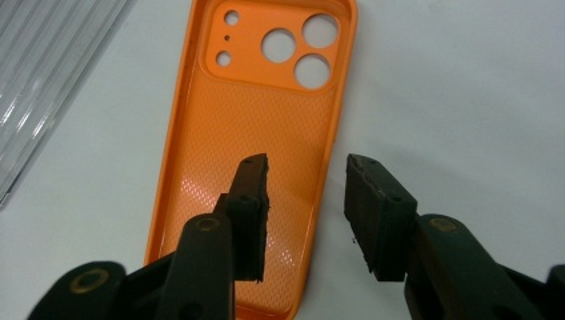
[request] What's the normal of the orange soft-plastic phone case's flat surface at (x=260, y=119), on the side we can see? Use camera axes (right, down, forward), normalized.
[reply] [-0.14, -0.02, -0.99]
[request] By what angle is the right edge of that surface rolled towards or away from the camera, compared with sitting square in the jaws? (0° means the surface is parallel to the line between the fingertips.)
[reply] 8 degrees towards the camera.
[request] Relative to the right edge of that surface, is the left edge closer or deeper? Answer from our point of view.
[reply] Deeper.
